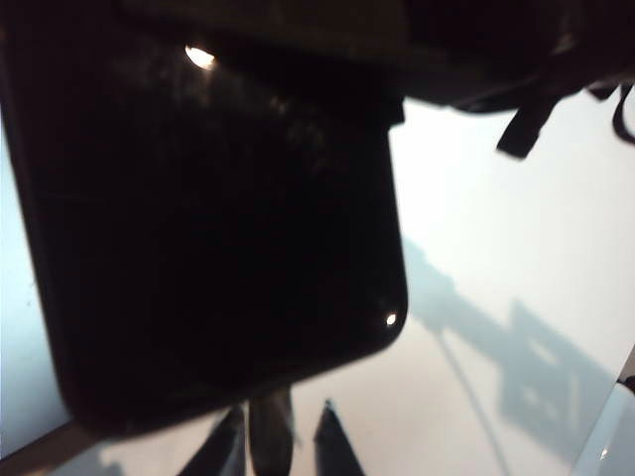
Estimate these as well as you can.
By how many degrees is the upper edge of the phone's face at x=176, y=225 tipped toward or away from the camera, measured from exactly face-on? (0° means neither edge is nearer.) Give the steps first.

Normal (right, down, forward): [0.47, -0.05, -0.88]
Result: Away by 4 degrees.

